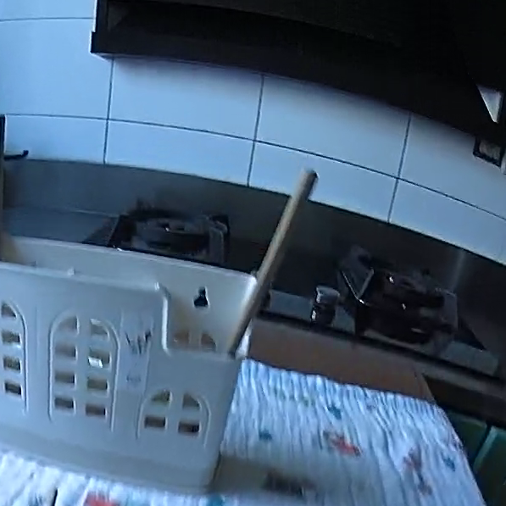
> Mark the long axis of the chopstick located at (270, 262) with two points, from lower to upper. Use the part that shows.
(230, 355) and (308, 169)
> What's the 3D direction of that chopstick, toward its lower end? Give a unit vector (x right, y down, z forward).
[-0.29, 0.73, 0.62]
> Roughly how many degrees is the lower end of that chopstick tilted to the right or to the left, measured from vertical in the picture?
to the left by 23 degrees
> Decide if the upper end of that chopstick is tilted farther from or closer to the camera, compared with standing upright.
closer to the camera
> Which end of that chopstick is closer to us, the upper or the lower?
the upper end
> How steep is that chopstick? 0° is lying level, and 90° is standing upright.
63 degrees
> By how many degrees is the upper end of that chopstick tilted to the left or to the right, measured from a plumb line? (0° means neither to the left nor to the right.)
to the right by 10 degrees
